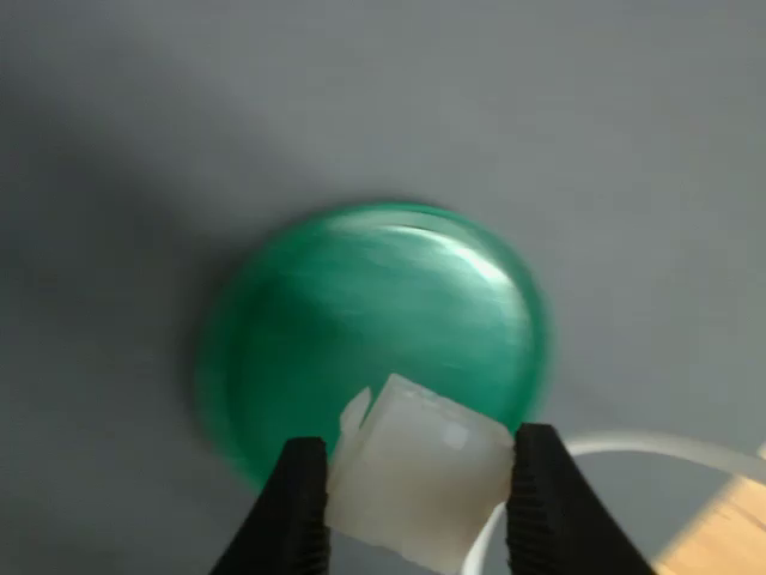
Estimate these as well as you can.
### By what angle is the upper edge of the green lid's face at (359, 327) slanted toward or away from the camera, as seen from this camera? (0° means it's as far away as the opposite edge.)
20 degrees toward

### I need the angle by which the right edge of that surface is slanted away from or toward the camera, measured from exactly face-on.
7 degrees away

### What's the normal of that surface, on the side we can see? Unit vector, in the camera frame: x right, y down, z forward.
[0.15, 0.29, -0.94]

